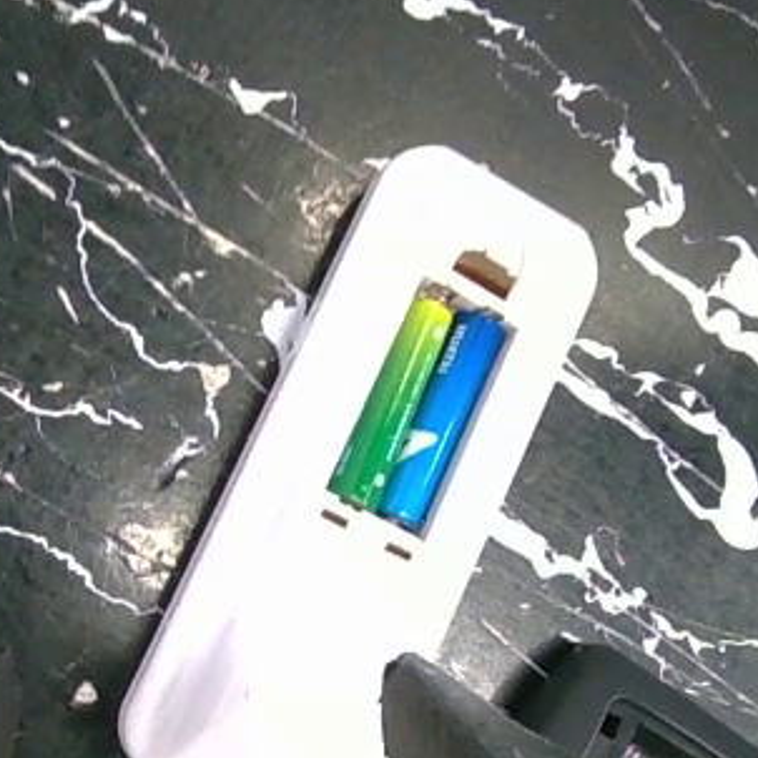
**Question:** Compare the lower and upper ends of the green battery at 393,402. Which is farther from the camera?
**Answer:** The upper end.

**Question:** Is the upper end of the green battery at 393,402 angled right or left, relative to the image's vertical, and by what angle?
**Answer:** 23 deg right.

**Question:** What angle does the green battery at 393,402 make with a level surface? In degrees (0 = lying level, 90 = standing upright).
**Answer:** 1 deg.

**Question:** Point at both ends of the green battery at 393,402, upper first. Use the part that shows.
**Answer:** 437,297 and 349,502

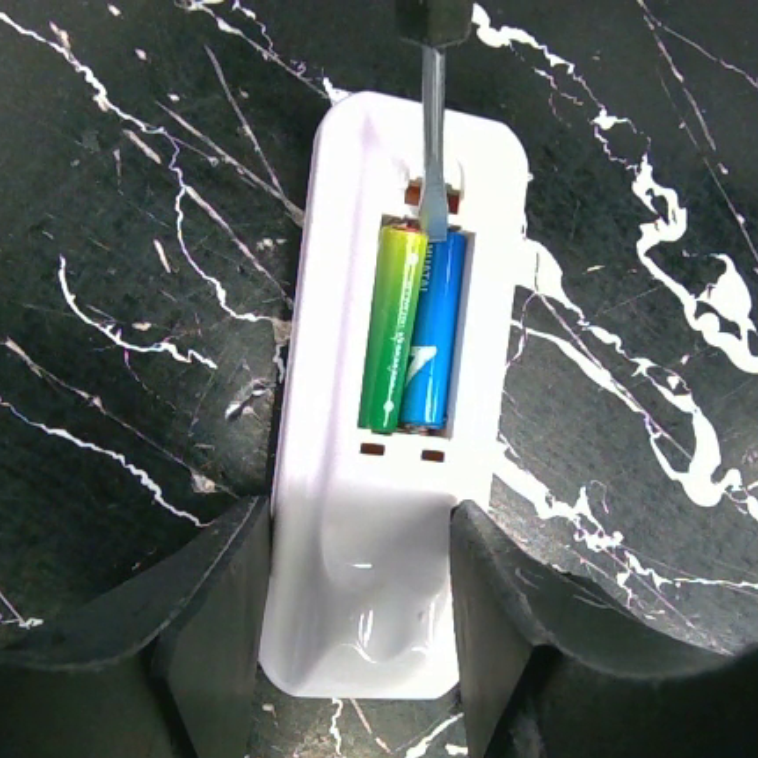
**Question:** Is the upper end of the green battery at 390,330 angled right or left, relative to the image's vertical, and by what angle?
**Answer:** 8 deg right.

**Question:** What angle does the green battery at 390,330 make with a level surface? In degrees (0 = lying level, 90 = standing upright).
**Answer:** 6 deg.

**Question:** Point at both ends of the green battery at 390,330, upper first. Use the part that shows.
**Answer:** 404,225 and 377,431

